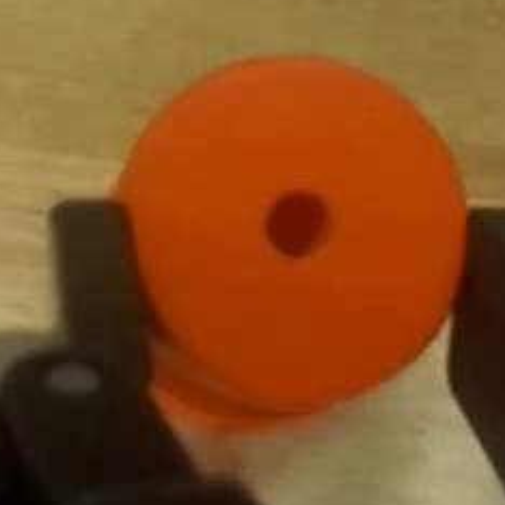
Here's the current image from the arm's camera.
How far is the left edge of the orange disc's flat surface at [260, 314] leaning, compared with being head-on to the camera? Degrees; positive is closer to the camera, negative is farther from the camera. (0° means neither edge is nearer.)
5

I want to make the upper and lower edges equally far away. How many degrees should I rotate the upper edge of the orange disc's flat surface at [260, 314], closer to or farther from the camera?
Turn it closer to the camera by 2°

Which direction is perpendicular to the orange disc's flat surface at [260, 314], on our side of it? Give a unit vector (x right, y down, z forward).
[0.09, -0.07, -0.99]

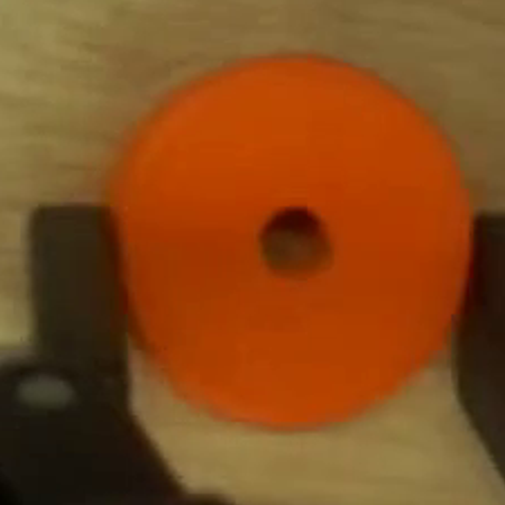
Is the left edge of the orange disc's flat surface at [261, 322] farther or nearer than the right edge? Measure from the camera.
Nearer

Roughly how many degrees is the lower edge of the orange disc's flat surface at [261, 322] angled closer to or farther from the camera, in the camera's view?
Farther by 8°

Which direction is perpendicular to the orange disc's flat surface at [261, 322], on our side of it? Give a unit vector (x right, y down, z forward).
[0.16, 0.09, -0.98]

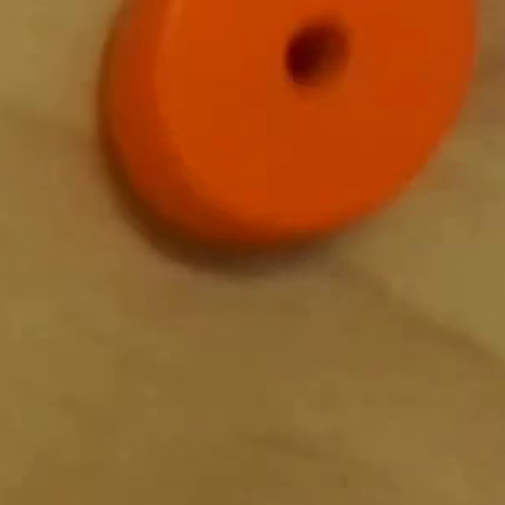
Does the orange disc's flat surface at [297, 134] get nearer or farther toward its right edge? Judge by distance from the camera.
Farther

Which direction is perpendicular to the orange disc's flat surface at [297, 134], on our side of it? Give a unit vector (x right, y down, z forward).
[0.55, -0.01, -0.83]

